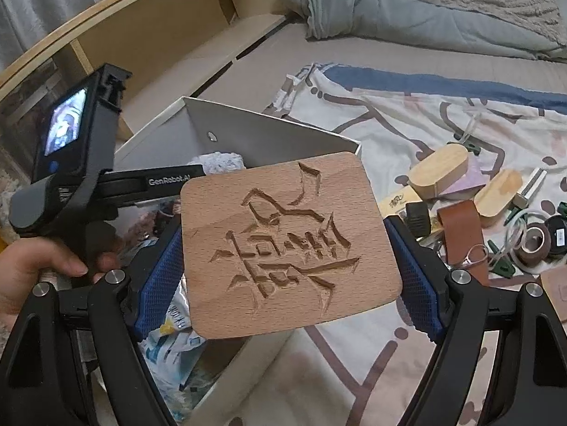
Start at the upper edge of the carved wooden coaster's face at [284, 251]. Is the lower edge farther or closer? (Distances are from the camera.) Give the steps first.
Normal (right, down, forward): x=-0.02, y=-0.32, z=-0.95
Result: Closer

